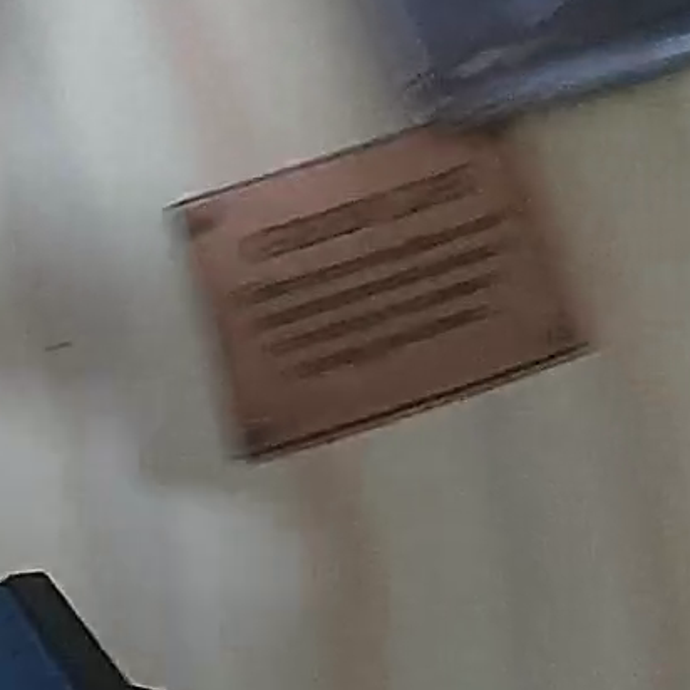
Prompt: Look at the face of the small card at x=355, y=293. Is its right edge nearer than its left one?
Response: Nope

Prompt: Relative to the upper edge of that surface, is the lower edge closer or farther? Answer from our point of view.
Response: Closer

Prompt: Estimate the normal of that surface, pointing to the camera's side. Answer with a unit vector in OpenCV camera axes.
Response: (0.16, -0.23, -0.96)

